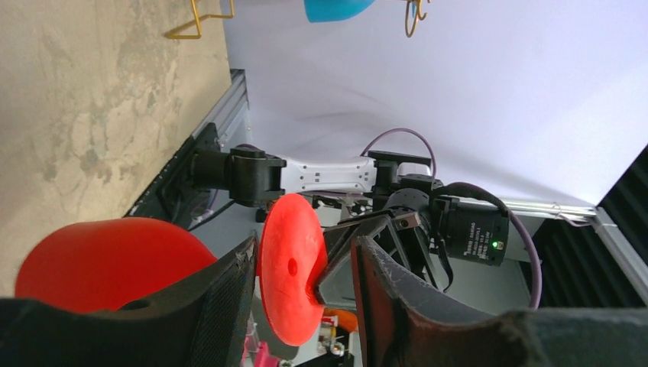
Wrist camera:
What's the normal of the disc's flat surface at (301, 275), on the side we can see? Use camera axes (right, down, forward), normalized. (0.92, -0.17, -0.36)
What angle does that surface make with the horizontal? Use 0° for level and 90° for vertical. 22 deg
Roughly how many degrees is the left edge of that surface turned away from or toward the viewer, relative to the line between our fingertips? 67 deg toward
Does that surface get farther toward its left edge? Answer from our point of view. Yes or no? no
